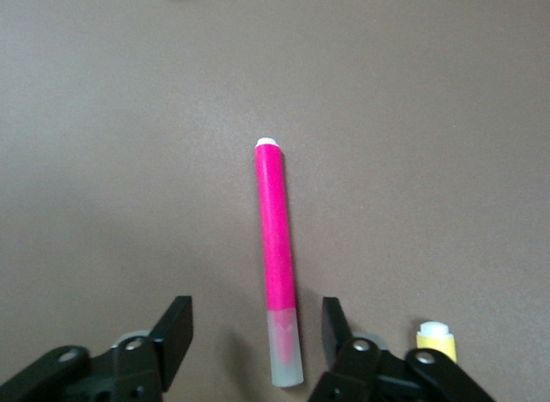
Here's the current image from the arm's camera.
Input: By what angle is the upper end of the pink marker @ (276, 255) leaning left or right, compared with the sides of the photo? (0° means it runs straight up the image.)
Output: 5° left.
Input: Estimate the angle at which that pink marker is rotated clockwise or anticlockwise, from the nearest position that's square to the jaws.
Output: 4° anticlockwise.
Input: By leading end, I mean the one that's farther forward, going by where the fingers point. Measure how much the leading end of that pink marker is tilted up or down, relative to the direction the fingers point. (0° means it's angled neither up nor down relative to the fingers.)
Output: 69° up.
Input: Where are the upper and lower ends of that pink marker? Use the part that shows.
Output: (266, 138) and (288, 386)
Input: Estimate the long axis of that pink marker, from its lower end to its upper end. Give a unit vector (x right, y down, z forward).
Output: (-0.09, -0.96, 0.27)
